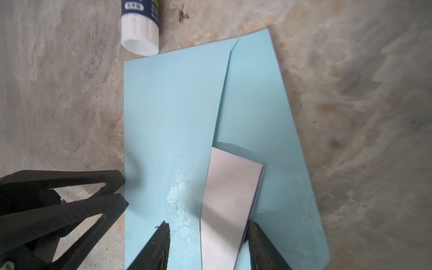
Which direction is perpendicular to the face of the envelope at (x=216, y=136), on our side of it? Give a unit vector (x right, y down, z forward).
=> x=-0.42, y=0.02, z=-0.91
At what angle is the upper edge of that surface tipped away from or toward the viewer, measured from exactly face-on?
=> Toward by 2 degrees.
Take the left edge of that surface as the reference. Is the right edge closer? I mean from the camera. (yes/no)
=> Yes.
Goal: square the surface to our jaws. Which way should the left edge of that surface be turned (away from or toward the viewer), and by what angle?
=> Turn it toward the viewer by 28 degrees.
